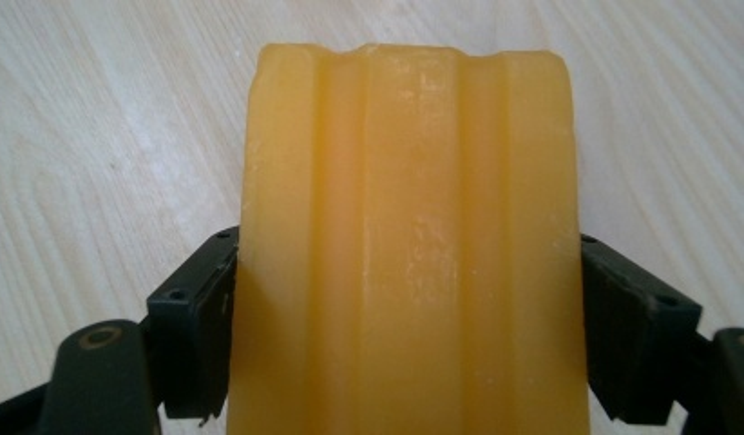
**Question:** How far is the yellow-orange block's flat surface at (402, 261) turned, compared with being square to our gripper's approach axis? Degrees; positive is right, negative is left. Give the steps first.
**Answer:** Normal (right, down, forward): [0.04, -0.14, -0.99]
Fingers: [-0.03, -0.31, 0.95]
Result: 0

